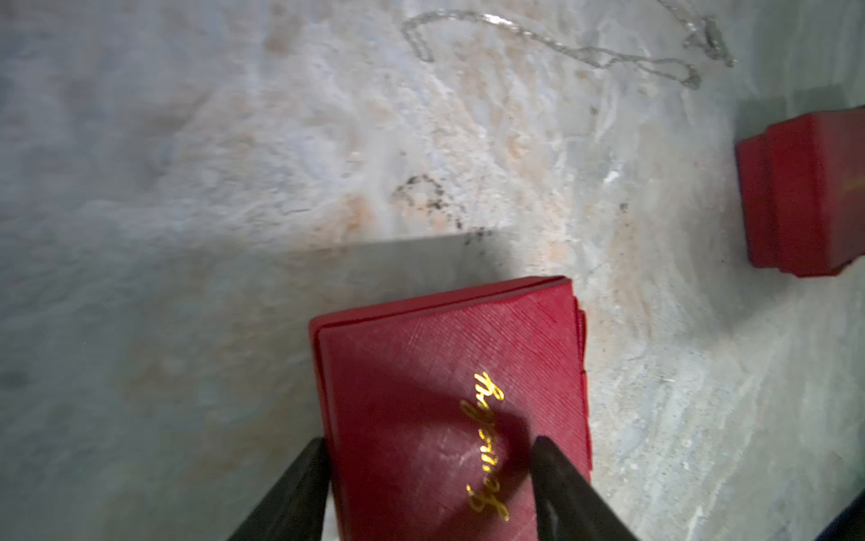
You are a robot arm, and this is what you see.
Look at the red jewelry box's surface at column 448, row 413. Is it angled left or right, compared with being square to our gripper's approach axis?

Right

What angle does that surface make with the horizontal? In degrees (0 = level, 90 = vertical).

2°

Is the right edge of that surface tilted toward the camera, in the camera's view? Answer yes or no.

No

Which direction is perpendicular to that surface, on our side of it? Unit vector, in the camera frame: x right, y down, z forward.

x=0.35, y=-0.03, z=-0.94

